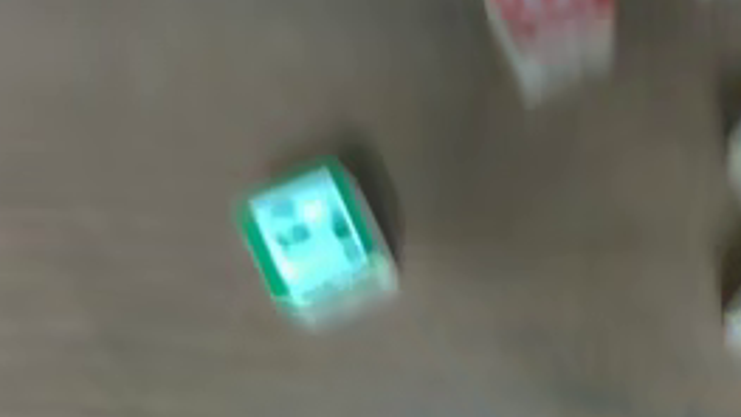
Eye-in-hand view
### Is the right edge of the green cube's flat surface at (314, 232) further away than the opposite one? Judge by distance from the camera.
nope

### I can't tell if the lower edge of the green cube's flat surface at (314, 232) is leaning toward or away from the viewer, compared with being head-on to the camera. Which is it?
toward

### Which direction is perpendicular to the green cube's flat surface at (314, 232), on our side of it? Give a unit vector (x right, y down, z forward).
x=-0.18, y=-0.17, z=-0.97

